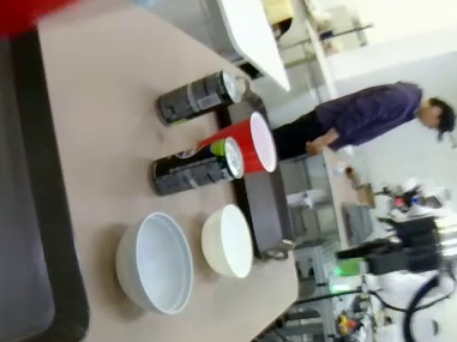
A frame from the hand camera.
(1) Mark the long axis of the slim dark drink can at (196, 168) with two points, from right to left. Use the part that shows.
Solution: (242, 157) and (151, 181)
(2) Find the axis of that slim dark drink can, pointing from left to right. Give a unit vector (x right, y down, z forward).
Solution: [0.91, -0.23, -0.36]
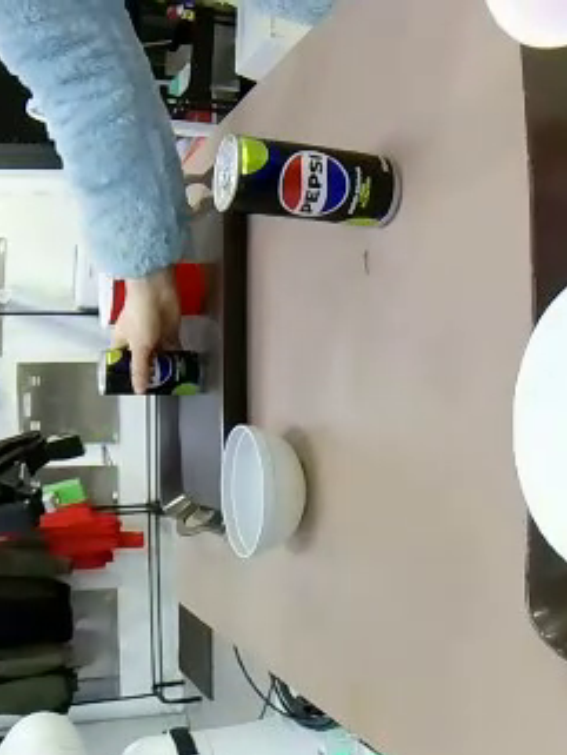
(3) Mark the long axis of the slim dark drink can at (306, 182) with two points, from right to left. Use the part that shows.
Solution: (398, 197) and (214, 169)
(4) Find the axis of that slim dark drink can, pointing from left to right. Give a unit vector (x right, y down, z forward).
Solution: [0.93, 0.05, 0.38]
